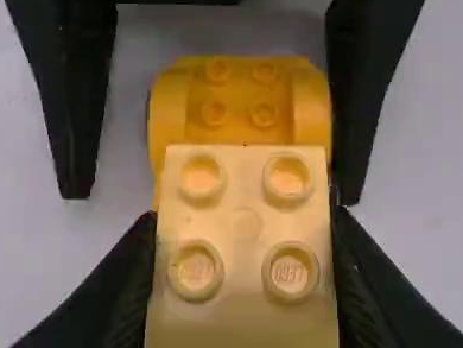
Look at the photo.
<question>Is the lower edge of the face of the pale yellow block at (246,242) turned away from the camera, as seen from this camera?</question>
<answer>Nope.</answer>
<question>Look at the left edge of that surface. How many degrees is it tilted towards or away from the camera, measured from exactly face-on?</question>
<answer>0 deg.</answer>
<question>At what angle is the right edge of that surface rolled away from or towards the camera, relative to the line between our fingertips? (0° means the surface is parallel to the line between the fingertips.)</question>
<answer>0 deg.</answer>
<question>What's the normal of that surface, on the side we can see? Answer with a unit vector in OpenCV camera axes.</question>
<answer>[-0.03, -0.29, -0.96]</answer>
